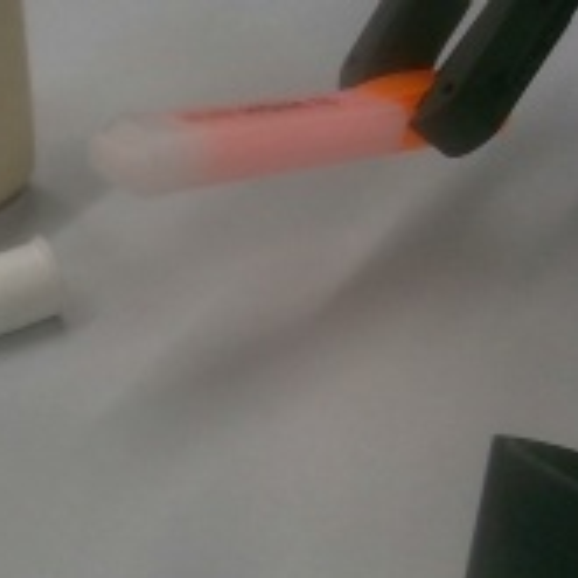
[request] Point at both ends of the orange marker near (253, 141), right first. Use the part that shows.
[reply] (433, 115) and (93, 165)
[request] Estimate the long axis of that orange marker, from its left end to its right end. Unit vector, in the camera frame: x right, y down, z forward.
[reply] (0.79, -0.16, 0.59)
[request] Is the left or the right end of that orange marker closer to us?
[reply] left
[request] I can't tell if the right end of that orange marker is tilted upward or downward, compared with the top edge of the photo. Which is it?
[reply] up
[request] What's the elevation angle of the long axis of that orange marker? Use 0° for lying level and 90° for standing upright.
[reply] 7°
